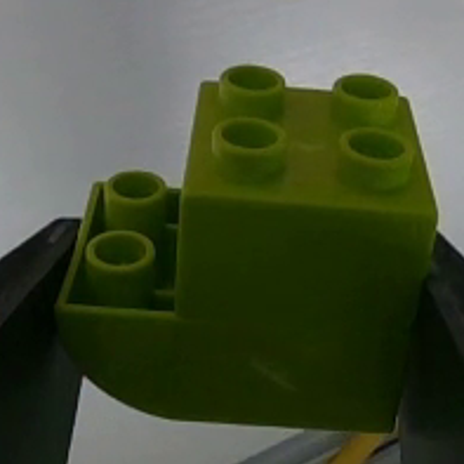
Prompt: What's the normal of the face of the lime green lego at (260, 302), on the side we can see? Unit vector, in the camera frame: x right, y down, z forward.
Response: (-0.04, 0.57, -0.82)

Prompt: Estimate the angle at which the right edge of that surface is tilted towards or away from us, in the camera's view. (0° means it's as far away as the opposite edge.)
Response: 1 degree towards us

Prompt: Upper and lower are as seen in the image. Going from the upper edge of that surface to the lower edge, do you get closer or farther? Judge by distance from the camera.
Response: farther

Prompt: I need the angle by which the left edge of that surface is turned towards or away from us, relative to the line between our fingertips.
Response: 0 degrees

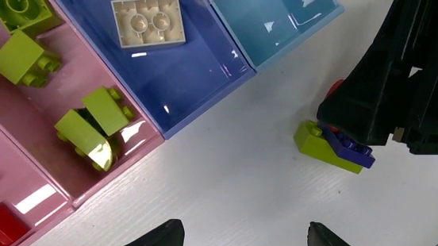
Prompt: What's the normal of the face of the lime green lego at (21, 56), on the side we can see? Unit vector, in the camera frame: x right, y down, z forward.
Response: (0.12, 0.04, -0.99)

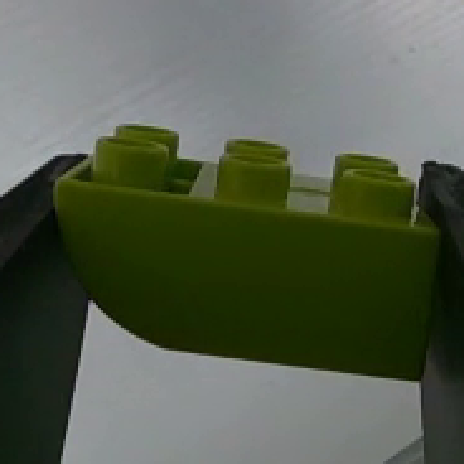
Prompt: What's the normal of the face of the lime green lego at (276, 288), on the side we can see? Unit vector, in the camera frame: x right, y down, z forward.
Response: (-0.14, 0.52, -0.84)

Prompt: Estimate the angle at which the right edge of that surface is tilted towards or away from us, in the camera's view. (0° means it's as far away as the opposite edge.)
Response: 7 degrees towards us

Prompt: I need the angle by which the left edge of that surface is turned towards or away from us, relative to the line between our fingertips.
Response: 5 degrees away from us

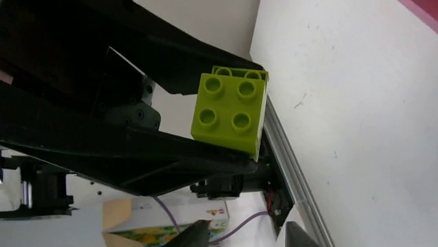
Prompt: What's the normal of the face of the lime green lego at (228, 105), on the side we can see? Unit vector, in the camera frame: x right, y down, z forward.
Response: (-0.18, -0.34, -0.92)

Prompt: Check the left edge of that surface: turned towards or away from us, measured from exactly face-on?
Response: away from us

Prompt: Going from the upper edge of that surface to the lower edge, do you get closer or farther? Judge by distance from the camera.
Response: closer

